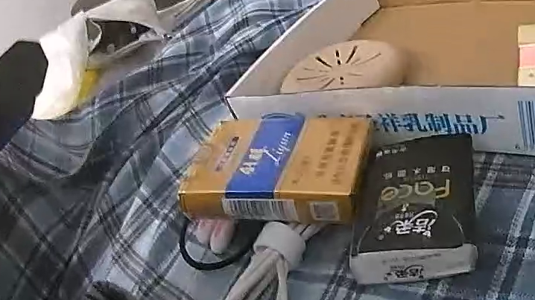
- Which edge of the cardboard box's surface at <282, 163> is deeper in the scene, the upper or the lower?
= The upper edge
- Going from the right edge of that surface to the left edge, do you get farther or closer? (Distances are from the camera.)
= Farther
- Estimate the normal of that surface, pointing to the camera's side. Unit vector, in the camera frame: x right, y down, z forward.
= [-0.24, -0.78, -0.58]
